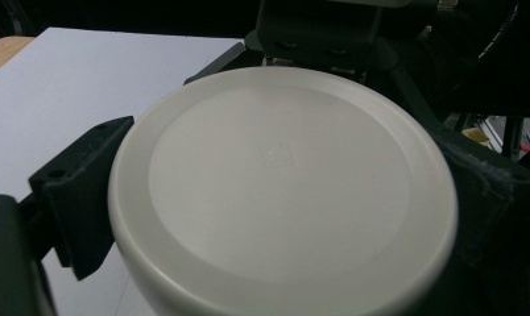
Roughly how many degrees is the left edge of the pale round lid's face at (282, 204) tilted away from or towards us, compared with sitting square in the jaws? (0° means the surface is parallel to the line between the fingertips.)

0°

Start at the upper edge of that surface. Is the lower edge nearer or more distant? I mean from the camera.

nearer

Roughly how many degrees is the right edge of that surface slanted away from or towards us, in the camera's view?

6° away

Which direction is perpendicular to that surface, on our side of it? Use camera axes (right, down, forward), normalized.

[0.04, -0.63, -0.77]

